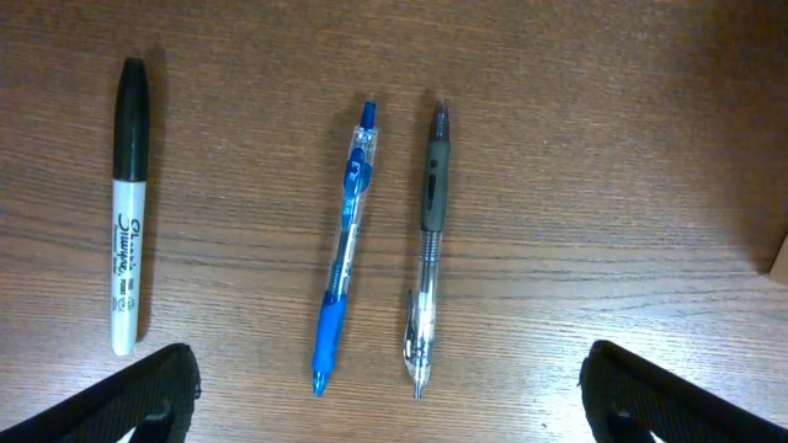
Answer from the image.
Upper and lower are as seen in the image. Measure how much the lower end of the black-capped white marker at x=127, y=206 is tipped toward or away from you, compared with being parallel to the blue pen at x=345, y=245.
1 deg toward me.
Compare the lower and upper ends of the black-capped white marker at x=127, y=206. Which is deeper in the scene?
The lower end.
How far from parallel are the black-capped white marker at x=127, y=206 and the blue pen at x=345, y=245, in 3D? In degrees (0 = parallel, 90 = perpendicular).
1 deg.
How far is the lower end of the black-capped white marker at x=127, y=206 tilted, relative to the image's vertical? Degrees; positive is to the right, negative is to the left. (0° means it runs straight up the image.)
-2
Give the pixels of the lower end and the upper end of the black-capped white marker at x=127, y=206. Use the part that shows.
x=123, y=354 and x=133, y=58
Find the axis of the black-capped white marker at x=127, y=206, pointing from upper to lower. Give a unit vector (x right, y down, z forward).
x=-0.18, y=0.96, z=0.21
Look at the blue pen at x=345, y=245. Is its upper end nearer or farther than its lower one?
Nearer.
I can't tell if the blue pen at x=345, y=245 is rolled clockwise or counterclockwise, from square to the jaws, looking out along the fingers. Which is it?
Clockwise.
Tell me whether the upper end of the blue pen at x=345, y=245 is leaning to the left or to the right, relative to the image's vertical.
To the right.
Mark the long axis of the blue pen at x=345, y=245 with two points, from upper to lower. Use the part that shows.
x=370, y=102 and x=318, y=396
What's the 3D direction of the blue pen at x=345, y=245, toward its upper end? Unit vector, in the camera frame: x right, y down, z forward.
x=0.20, y=-0.95, z=-0.22
